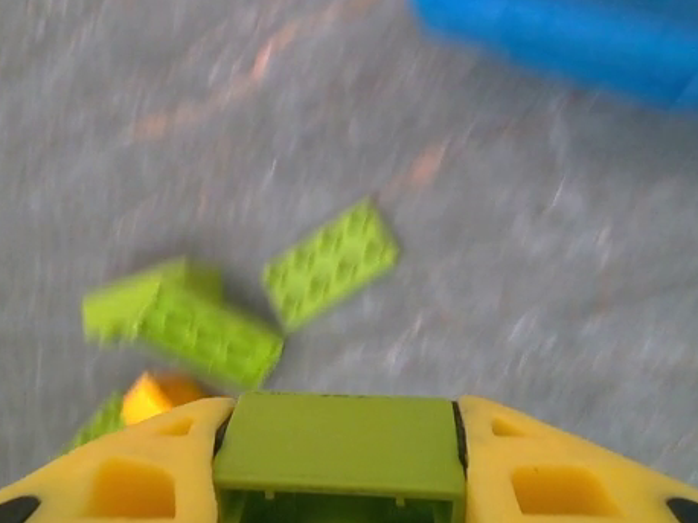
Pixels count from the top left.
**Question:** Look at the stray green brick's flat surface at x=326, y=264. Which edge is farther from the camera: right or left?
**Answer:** left

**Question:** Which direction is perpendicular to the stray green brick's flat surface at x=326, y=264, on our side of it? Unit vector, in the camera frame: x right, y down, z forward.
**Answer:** x=-0.34, y=-0.07, z=-0.94

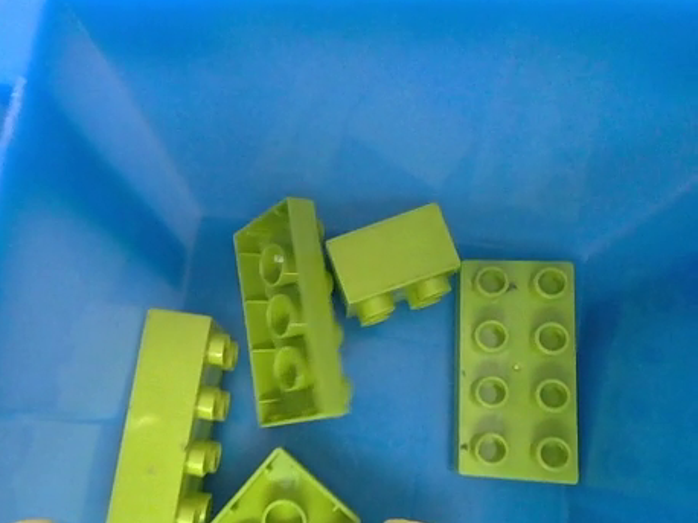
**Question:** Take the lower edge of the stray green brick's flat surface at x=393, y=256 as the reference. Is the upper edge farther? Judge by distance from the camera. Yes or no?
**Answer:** yes

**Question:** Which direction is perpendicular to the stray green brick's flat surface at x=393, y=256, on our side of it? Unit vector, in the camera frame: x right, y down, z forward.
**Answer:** x=0.01, y=-0.23, z=-0.97

